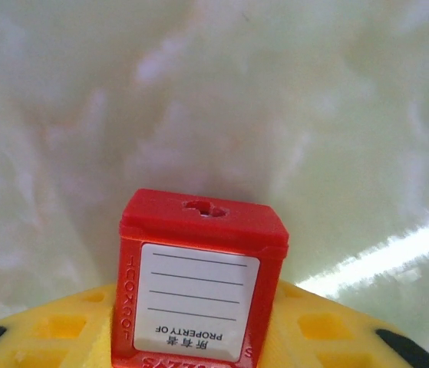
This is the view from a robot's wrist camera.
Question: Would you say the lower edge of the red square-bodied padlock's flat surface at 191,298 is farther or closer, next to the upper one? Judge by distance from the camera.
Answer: Farther

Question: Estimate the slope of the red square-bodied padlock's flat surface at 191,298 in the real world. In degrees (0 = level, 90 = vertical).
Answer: 2 degrees

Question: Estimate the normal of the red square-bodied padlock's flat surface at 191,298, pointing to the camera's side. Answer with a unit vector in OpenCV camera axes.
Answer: x=0.06, y=0.26, z=-0.96

